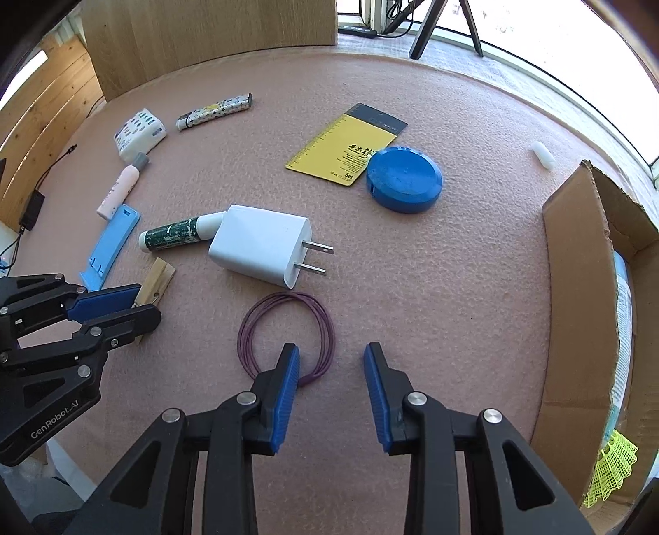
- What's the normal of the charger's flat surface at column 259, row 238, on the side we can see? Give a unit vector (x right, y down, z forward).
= (-0.07, -0.35, -0.93)
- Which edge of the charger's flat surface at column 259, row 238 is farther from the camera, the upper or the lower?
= upper
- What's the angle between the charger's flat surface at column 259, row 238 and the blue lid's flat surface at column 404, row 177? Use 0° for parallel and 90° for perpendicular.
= 0°
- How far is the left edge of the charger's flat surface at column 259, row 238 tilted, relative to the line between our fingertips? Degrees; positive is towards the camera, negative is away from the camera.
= -4
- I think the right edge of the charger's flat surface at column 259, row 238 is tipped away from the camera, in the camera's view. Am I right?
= no
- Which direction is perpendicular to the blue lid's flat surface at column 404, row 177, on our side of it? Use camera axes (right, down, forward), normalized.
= (-0.08, -0.35, -0.93)
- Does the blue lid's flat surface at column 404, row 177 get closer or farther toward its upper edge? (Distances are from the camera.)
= farther
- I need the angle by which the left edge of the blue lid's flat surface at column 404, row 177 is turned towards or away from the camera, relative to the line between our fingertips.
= away by 4°
